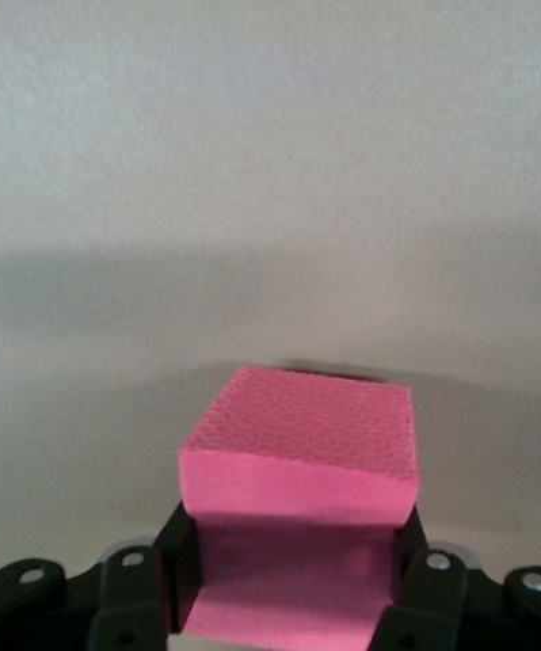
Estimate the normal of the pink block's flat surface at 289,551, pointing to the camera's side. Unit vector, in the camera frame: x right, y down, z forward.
(-0.16, 0.26, -0.95)
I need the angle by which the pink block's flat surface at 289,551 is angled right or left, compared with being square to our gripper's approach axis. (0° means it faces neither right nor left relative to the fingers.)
3° left
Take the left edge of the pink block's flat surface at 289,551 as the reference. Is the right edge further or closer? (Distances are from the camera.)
closer
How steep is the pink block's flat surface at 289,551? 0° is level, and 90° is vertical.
1°
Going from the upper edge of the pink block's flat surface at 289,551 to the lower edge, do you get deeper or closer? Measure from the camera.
deeper
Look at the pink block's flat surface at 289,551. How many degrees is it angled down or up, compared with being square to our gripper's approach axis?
11° down
